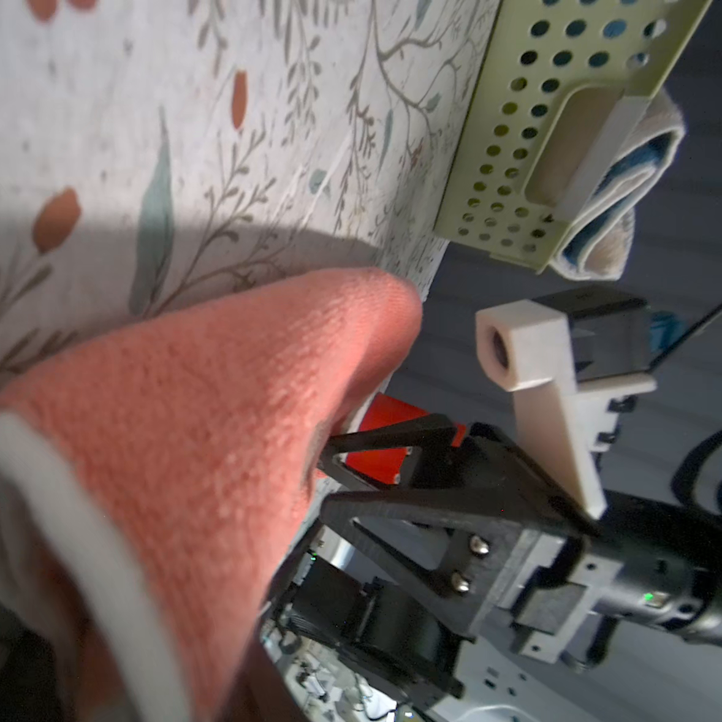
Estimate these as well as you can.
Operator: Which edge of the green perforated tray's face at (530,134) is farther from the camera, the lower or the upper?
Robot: The lower edge.
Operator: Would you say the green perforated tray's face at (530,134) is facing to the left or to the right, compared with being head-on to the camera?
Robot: To the left.
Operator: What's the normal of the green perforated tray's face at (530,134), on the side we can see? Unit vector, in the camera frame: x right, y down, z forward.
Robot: (-0.50, 0.73, -0.47)
